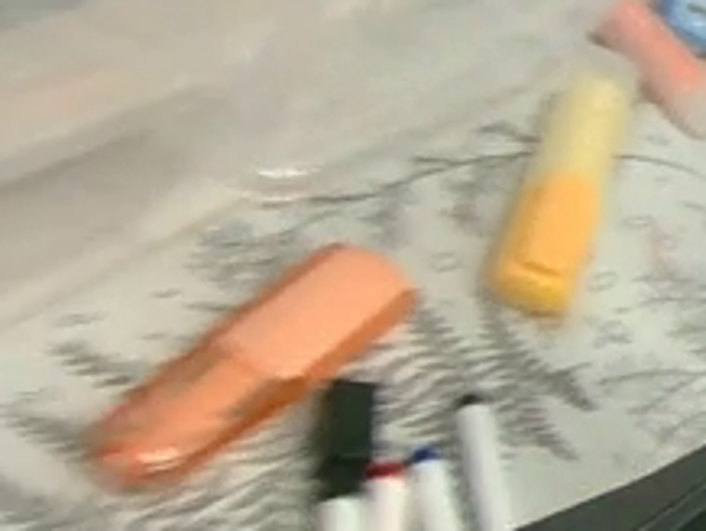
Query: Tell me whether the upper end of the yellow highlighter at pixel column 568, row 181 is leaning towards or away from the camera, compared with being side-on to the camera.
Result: Away from the camera.
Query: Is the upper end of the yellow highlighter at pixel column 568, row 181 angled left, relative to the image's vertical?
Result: No.
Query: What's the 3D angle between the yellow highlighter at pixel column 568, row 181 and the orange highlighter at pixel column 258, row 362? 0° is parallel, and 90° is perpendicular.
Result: 23 degrees.
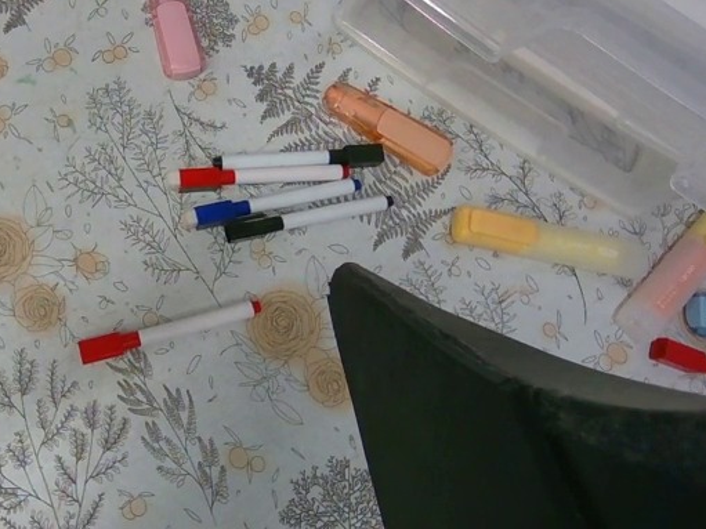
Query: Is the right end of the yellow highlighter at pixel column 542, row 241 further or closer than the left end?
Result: Further.
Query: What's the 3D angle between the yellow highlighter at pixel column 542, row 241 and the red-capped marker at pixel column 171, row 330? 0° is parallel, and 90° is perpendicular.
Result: 26 degrees.
